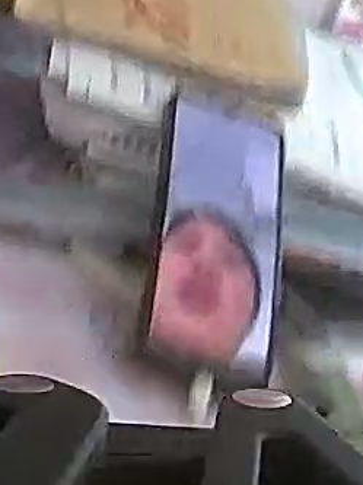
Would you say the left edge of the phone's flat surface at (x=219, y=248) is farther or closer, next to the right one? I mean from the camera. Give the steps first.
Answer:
Normal (right, down, forward): x=0.40, y=-0.45, z=-0.80
Result: Closer.
